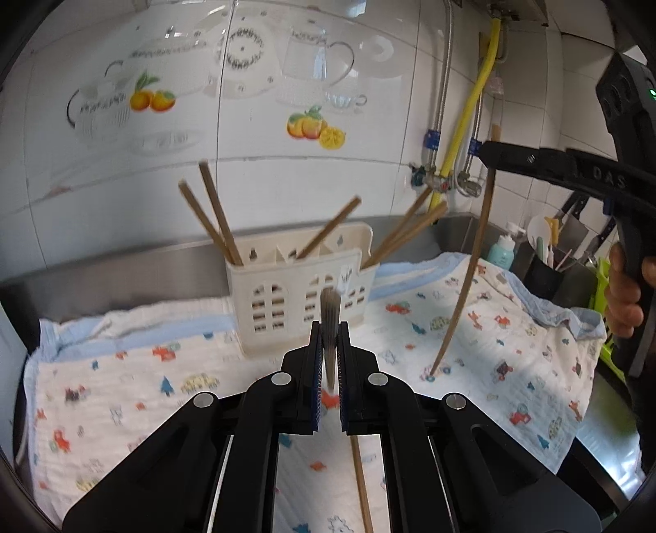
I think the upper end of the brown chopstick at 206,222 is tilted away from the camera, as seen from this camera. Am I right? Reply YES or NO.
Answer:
NO
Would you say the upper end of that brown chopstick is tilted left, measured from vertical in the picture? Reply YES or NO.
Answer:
YES
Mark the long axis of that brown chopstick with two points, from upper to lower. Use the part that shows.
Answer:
179,181 and 234,263
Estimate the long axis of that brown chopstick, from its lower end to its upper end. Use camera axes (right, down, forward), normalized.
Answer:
(-0.23, -0.63, -0.74)
